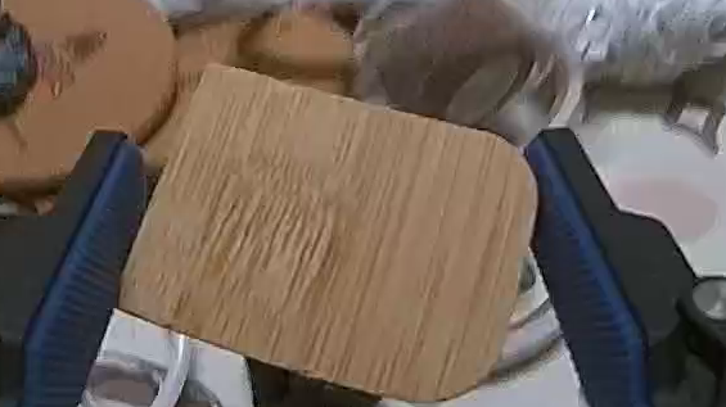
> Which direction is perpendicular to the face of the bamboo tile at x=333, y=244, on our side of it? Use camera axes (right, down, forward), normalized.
[0.01, -0.25, -0.97]
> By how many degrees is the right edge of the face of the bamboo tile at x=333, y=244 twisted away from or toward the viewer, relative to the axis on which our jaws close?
2 degrees toward the viewer.
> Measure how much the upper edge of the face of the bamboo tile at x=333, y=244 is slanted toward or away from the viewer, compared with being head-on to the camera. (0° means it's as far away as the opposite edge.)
11 degrees away from the viewer.
